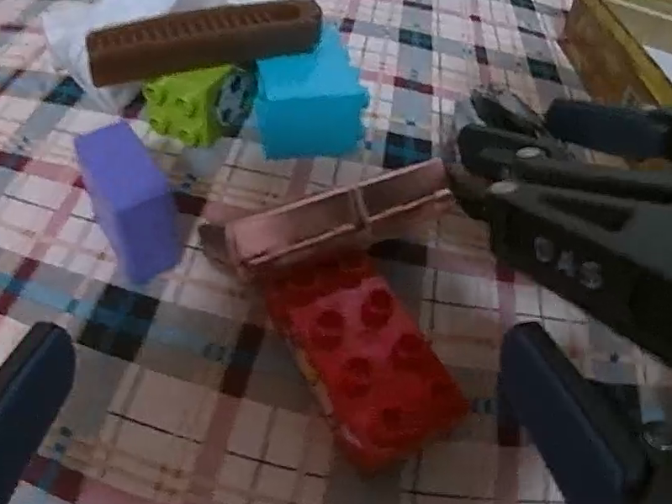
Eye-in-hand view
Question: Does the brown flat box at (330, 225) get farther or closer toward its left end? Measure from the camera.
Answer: closer

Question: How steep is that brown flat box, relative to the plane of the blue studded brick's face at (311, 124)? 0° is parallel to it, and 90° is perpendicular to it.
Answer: 15°

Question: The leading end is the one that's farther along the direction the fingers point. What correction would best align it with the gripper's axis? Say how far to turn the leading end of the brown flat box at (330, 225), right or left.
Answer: turn it 67° left

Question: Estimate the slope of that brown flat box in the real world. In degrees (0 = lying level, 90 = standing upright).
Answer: 0°

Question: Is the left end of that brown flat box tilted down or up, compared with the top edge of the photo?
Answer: down

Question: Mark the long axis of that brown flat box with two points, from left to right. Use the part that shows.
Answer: (208, 265) and (450, 184)

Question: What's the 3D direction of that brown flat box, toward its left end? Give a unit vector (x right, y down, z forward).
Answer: (-0.87, 0.31, -0.39)

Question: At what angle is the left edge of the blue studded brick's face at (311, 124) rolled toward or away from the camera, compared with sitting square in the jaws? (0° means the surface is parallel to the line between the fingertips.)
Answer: 10° toward

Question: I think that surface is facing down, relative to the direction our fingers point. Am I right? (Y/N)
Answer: Y

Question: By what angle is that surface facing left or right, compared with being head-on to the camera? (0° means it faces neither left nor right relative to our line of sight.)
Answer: 15° right

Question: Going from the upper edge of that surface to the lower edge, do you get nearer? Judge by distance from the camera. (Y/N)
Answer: N

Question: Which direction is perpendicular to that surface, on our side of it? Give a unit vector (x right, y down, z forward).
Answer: (0.24, 0.76, -0.60)

